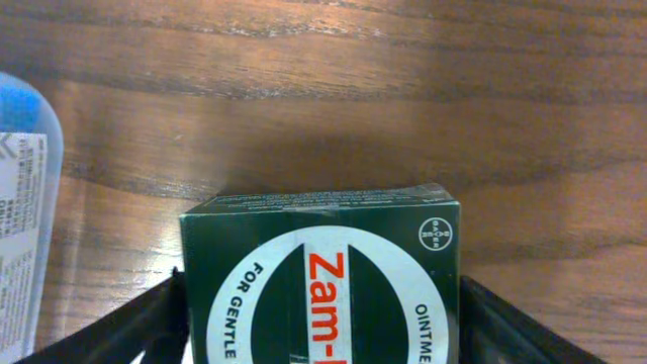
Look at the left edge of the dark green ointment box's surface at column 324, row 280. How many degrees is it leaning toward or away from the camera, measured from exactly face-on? 1° toward the camera
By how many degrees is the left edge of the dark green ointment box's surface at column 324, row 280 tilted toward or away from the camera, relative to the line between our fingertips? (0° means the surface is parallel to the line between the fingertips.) 1° toward the camera
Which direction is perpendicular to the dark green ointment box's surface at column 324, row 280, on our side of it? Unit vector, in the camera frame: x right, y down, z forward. [0.02, 0.04, -1.00]
